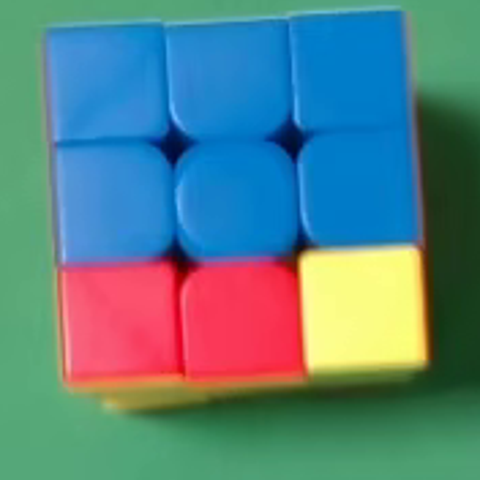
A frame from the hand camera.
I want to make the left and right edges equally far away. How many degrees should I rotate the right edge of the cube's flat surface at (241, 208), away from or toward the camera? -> Turn it away from the camera by 3°
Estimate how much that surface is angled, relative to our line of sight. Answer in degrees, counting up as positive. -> 9
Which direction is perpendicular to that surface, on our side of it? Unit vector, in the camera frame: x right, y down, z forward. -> (-0.06, -0.15, -0.99)
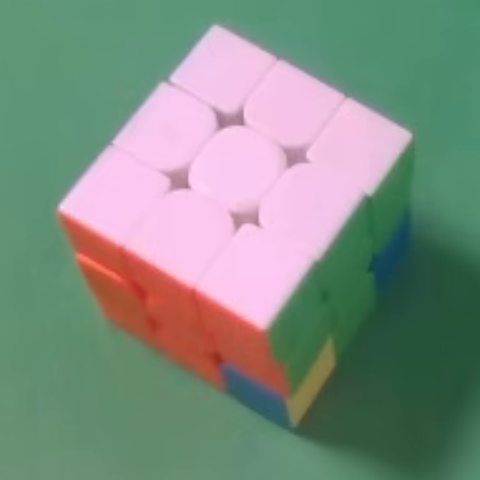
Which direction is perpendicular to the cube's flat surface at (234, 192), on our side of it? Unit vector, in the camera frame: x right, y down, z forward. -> (-0.11, -0.47, -0.87)
